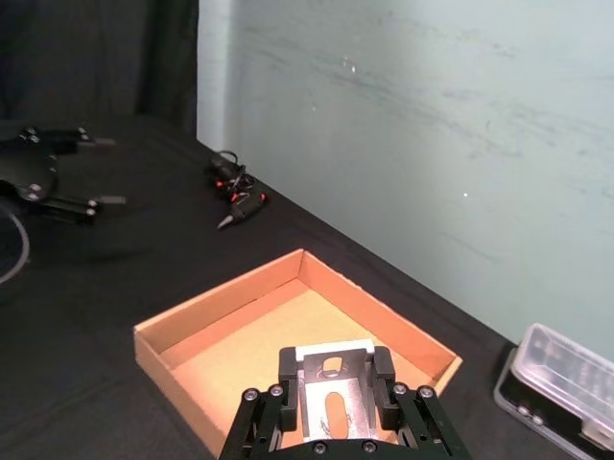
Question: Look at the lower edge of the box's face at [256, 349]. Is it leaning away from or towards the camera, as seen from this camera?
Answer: towards

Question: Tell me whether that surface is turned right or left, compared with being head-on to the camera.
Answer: right

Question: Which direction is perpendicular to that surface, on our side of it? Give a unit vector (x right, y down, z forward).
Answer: x=0.21, y=-0.82, z=-0.52

